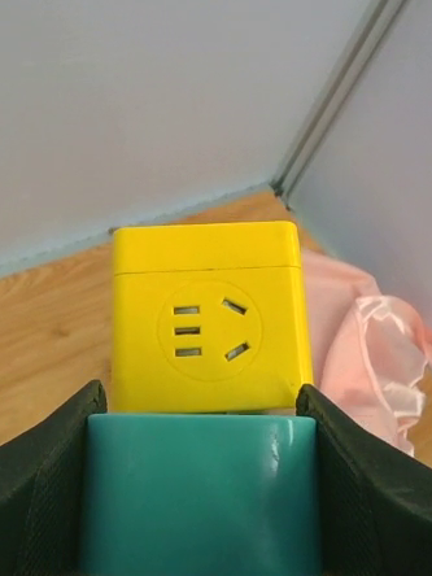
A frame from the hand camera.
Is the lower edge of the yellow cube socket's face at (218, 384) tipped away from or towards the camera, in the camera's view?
towards
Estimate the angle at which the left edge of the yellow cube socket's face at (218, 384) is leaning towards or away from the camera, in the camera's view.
4 degrees towards
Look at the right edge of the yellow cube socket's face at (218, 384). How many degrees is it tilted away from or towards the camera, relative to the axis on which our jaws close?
2 degrees away
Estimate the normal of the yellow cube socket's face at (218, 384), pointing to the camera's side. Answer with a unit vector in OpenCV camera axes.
[0.05, -0.63, -0.77]
